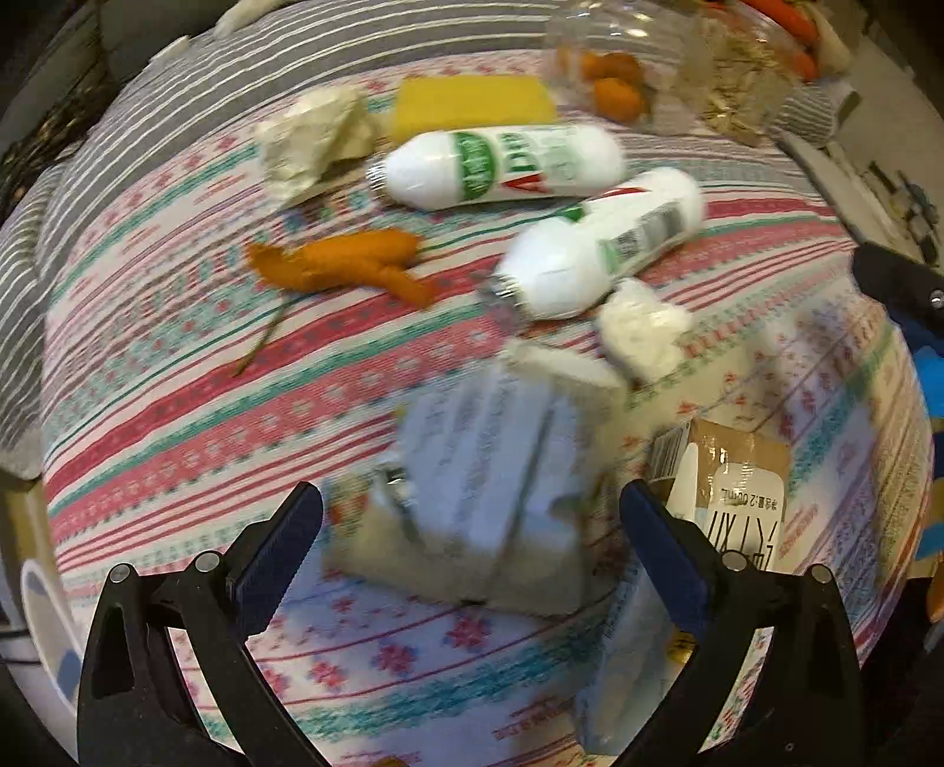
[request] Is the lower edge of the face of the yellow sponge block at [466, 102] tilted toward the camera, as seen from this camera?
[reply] Yes
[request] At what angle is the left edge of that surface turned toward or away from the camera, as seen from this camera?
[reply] 1° toward
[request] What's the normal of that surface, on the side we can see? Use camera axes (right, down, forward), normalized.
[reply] x=0.02, y=-0.25, z=-0.97
